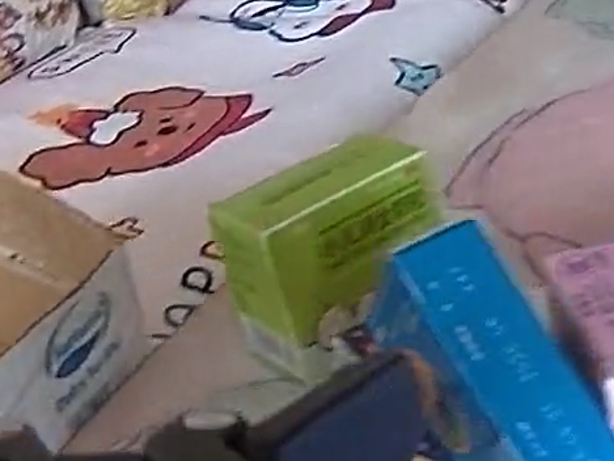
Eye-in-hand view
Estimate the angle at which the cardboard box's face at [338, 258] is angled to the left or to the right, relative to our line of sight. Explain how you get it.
Normal (right, down, forward): (0.54, 0.18, -0.82)
Result: To the right by 35°.
